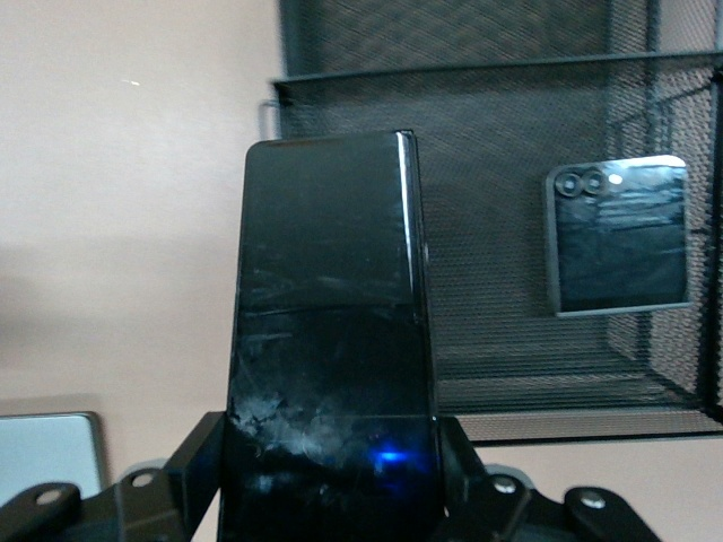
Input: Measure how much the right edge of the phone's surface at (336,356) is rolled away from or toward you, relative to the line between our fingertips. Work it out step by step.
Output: Normal (right, down, forward): [-0.11, -0.32, -0.94]
Line between the fingertips: [1.00, -0.01, 0.00]
Result: 6 deg toward
